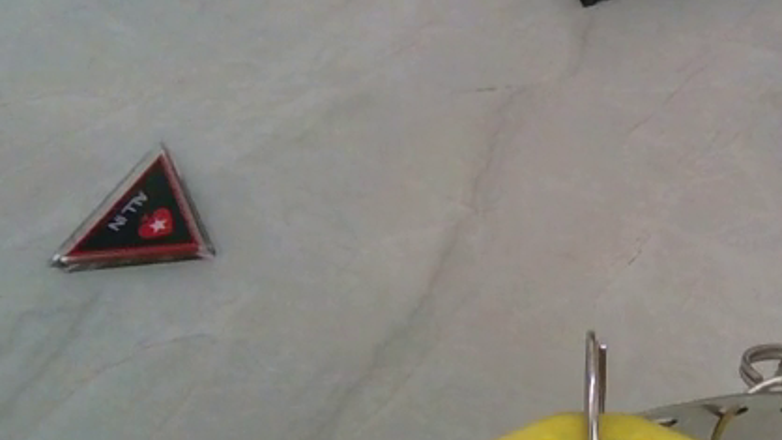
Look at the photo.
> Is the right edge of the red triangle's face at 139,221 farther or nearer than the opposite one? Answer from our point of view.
Nearer
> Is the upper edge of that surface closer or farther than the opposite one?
Farther
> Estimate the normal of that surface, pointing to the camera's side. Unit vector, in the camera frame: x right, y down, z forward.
(-0.27, -0.49, -0.83)
